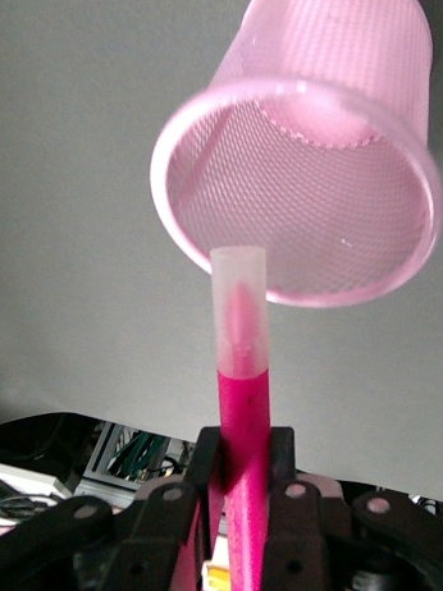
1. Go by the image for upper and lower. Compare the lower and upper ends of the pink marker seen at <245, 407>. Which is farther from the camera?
the lower end
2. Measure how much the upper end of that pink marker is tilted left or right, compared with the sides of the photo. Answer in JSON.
{"direction": "left", "degrees": 2}
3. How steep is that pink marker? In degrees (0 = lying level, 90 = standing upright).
39°
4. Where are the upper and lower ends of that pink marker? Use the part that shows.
<240, 247> and <250, 590>
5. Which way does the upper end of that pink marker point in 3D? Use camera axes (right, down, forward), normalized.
[-0.03, -0.98, -0.22]
